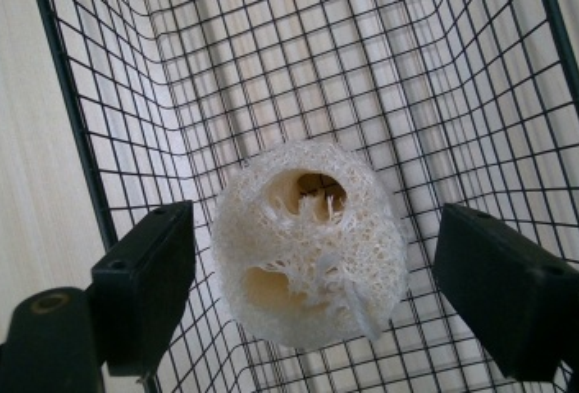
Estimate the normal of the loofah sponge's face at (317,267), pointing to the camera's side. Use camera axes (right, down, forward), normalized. (-0.14, -0.04, -0.99)
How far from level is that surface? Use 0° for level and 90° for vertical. 4 deg
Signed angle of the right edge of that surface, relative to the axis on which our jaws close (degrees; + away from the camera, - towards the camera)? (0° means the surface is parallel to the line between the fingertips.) -10
